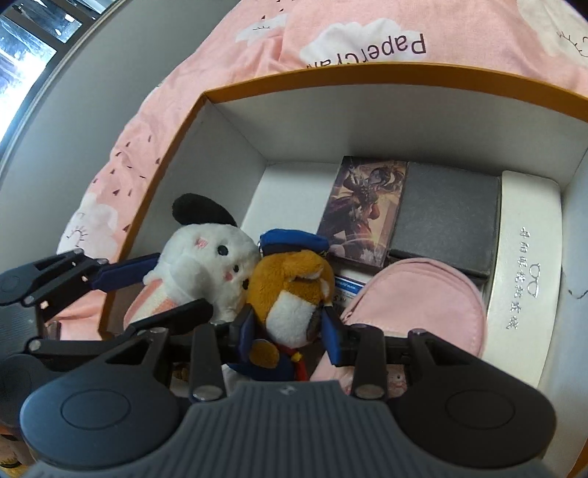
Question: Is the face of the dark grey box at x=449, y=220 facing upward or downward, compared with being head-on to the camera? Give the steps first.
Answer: Normal (right, down, forward): [-0.42, -0.36, -0.83]
Result: Up

